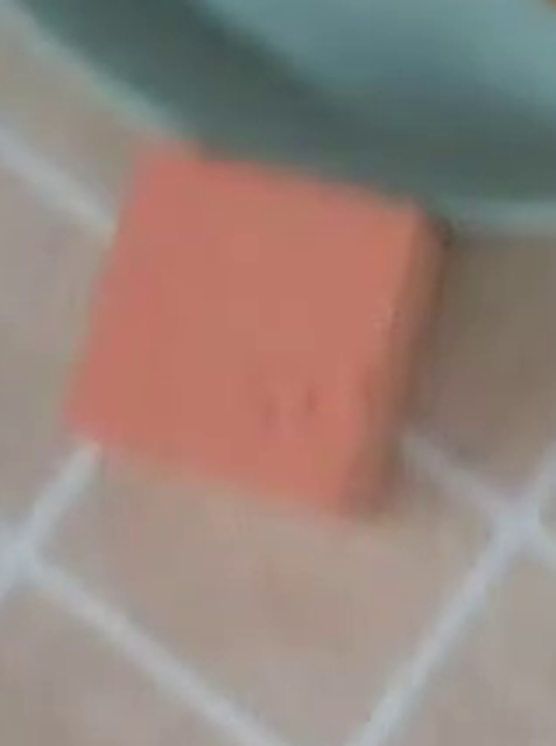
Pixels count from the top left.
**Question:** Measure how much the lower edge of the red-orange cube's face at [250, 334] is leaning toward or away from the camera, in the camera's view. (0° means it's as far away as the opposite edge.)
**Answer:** 6° toward the camera

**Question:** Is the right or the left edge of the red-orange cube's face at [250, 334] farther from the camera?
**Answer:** the left edge

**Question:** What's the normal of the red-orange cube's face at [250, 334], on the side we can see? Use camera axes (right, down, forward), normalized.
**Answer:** x=-0.16, y=-0.09, z=-0.98

